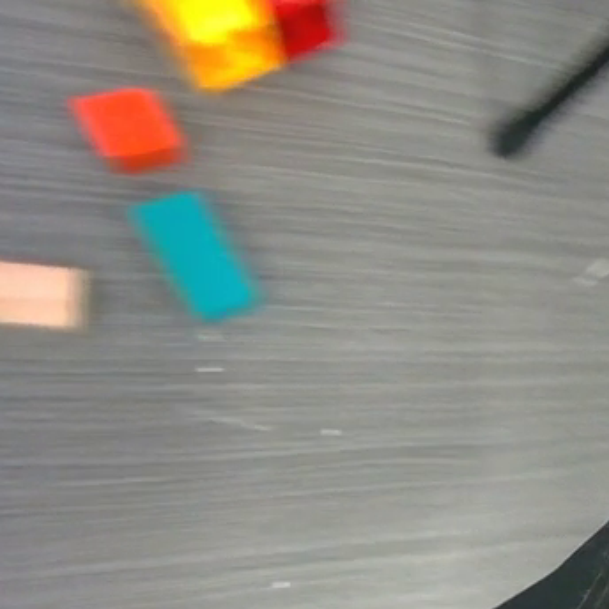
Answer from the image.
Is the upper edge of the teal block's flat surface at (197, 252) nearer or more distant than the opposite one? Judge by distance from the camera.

More distant

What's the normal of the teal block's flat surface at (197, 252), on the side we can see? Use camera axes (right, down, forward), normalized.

x=-0.02, y=-0.17, z=-0.99

